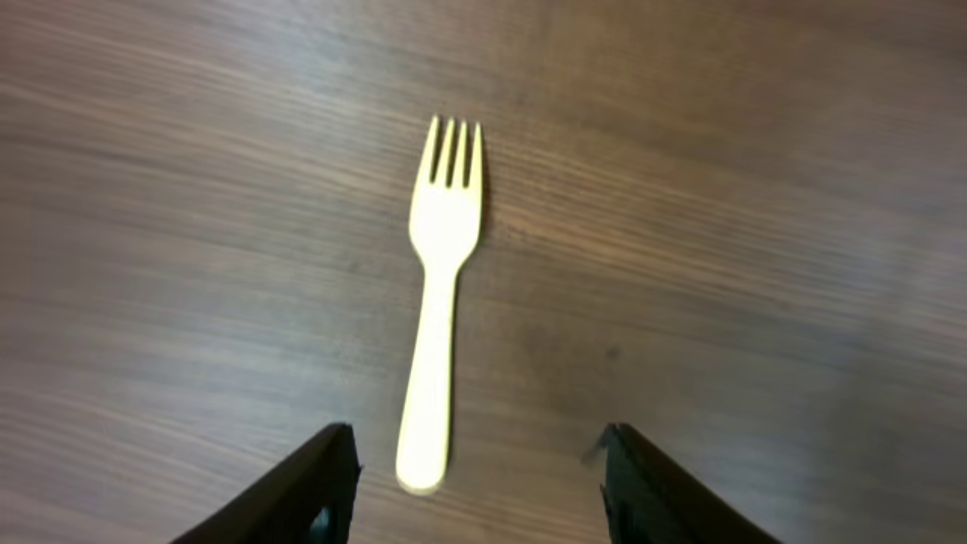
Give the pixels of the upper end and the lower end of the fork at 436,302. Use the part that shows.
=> 452,119 and 420,493
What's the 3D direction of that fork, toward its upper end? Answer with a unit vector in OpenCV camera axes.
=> x=0.11, y=-0.94, z=-0.32
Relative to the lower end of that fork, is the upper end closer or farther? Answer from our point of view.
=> Closer.
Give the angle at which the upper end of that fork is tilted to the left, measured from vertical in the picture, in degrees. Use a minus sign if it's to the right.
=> -5
